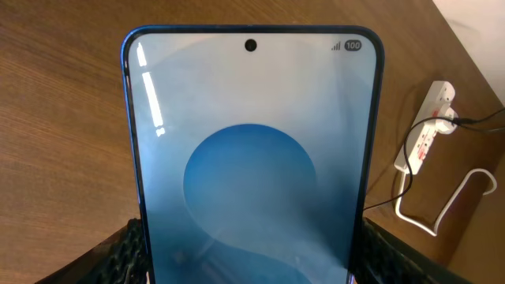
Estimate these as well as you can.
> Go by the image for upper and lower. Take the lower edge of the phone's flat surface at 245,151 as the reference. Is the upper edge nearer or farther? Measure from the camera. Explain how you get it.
Normal (right, down, forward): [0.00, 0.26, -0.97]
Result: nearer
